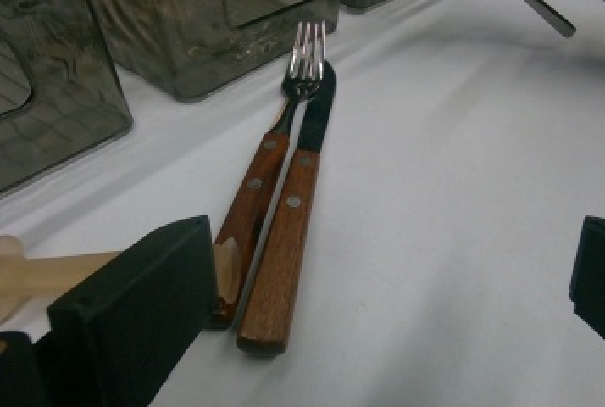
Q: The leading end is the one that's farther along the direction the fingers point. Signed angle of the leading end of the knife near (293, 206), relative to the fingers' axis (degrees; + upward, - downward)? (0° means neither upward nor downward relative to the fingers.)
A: 26
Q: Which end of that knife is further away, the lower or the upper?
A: Upper
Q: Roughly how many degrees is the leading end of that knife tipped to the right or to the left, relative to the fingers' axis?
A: 3 degrees right
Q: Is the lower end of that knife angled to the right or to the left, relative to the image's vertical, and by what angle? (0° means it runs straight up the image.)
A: 14 degrees left
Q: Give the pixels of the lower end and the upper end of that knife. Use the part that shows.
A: (257, 354) and (330, 64)
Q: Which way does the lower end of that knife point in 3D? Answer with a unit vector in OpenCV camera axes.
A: x=-0.16, y=0.69, z=-0.70
